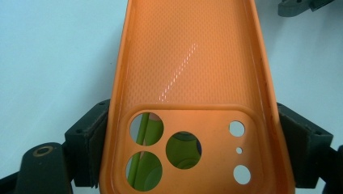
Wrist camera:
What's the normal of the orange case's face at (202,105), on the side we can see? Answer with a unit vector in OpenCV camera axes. (-0.02, -0.38, -0.92)
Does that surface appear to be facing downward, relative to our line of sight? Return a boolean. false
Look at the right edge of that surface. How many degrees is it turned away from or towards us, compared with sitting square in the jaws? 1° towards
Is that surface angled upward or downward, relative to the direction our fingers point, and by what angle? 40° up
